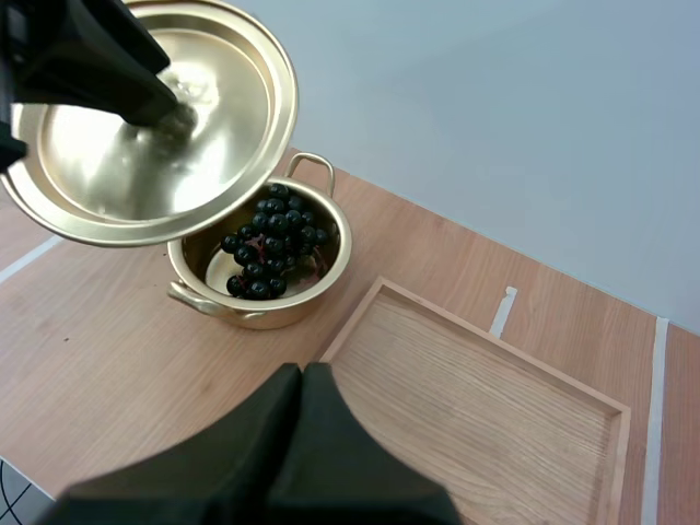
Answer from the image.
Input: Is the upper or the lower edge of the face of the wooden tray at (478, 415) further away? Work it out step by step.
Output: Normal (right, down, forward): (0.11, -0.62, -0.78)
Result: upper
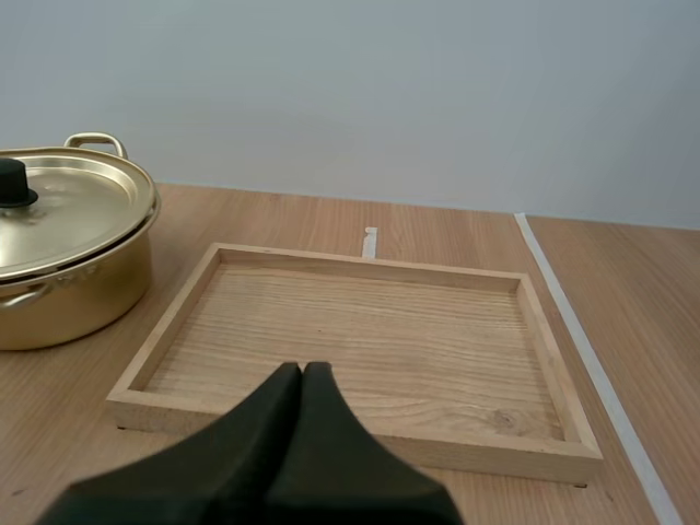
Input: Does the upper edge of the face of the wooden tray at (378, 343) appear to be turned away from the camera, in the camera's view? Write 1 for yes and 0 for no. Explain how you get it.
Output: Normal (right, down, forward): (0.05, -0.81, -0.58)
Result: 1
